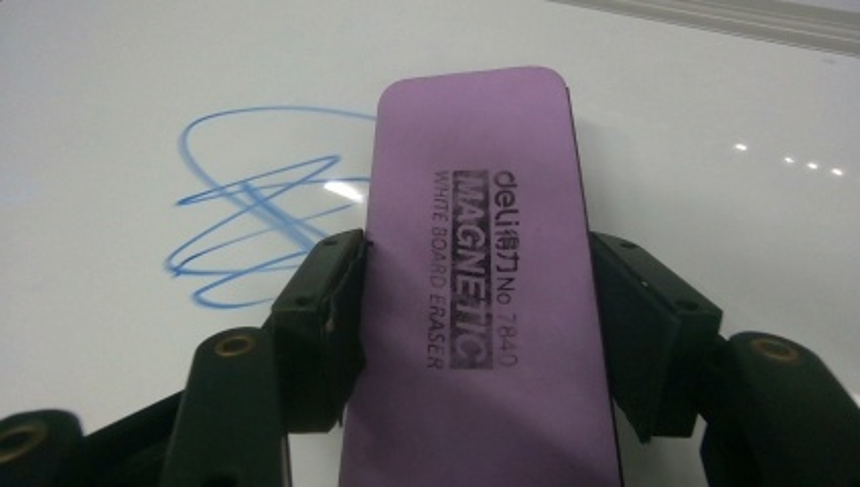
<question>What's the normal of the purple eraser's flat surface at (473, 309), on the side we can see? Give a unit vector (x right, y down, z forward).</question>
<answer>x=-0.15, y=-0.35, z=-0.93</answer>
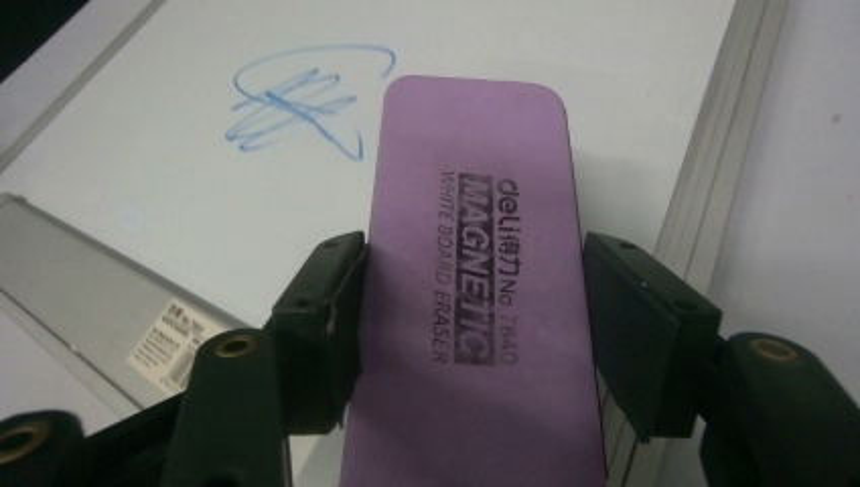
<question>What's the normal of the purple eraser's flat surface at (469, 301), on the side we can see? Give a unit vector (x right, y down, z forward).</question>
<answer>x=-0.04, y=-0.37, z=-0.93</answer>
